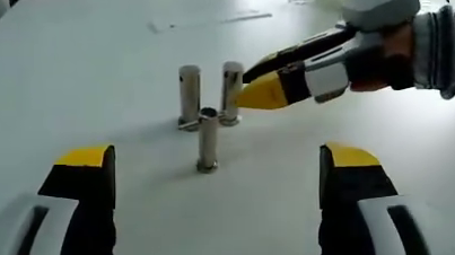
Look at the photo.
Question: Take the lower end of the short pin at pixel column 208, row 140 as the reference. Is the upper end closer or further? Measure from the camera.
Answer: Closer.

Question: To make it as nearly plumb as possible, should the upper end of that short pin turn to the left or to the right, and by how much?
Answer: 0°.

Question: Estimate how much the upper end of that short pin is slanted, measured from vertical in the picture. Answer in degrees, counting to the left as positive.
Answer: -3

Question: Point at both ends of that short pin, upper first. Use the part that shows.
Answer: column 209, row 107 and column 207, row 173

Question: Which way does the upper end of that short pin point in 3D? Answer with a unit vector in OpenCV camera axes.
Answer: (0.07, -0.72, -0.69)

